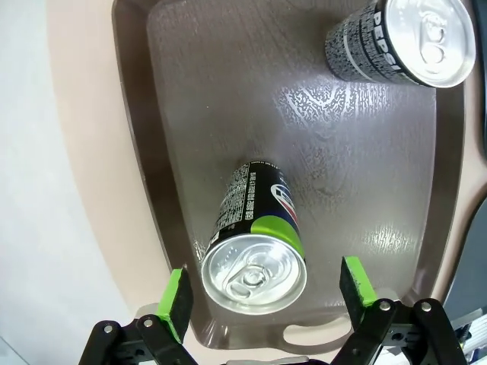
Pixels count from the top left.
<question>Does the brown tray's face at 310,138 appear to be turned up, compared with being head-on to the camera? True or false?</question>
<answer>false</answer>
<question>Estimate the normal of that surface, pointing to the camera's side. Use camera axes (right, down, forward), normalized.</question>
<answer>[-0.03, 0.36, -0.93]</answer>
